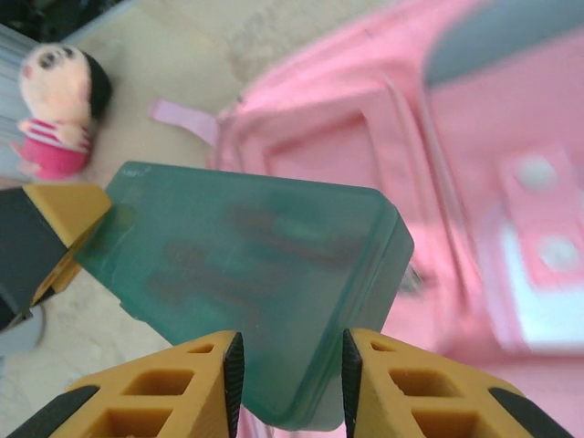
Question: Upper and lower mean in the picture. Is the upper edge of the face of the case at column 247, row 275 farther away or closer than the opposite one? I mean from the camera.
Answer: farther away

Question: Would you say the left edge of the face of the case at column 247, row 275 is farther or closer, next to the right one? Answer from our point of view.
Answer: farther

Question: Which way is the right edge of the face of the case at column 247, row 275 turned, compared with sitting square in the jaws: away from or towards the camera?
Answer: towards

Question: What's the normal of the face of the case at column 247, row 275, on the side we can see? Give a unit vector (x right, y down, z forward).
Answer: [-0.55, -0.41, -0.73]

